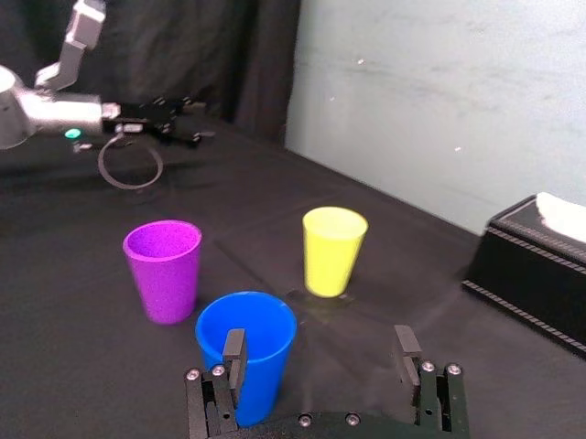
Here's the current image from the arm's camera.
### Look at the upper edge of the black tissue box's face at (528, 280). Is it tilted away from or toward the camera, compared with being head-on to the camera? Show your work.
Normal (right, down, forward): (-0.78, 0.27, -0.57)
Result: toward

